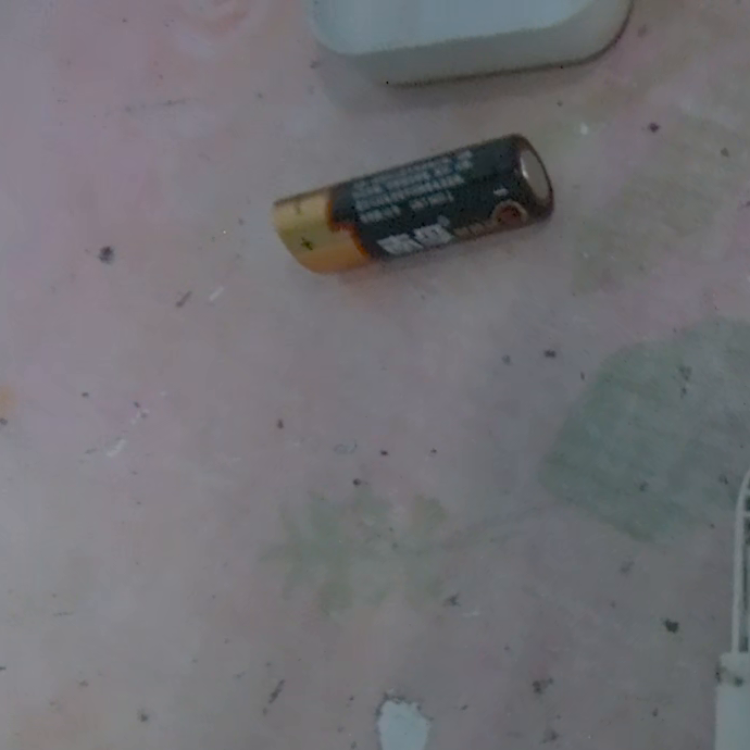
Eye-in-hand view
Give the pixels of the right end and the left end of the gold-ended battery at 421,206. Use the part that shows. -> 546,171 and 283,244
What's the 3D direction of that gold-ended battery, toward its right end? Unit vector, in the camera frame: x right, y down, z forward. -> x=0.75, y=-0.28, z=-0.60
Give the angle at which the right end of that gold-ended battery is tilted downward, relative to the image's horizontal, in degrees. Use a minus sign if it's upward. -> -16
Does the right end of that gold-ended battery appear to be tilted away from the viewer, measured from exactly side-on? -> no
